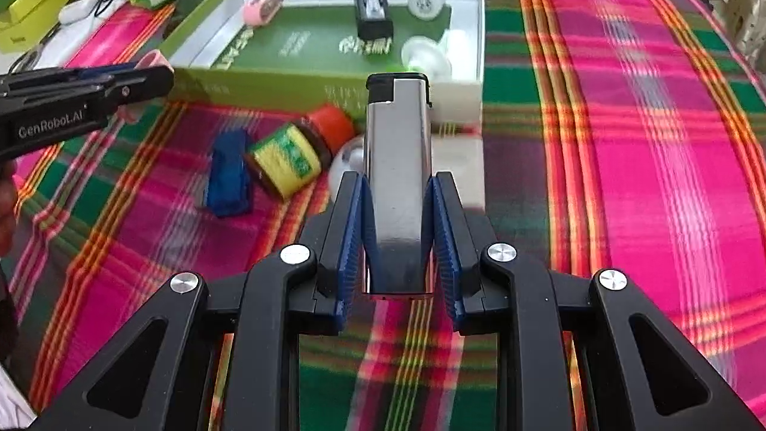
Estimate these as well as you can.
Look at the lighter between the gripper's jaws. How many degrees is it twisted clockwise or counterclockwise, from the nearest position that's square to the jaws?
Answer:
0 deg.
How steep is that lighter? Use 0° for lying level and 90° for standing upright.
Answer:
20 deg.
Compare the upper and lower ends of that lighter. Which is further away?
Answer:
Upper.
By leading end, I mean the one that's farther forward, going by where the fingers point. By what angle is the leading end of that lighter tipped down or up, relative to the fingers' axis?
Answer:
Up by 49 deg.
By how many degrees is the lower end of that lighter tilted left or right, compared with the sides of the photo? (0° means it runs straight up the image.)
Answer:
0 deg.
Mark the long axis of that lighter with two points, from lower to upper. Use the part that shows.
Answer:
<398, 296> and <397, 72>
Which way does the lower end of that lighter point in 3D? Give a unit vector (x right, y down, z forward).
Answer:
(0.00, 0.99, -0.12)
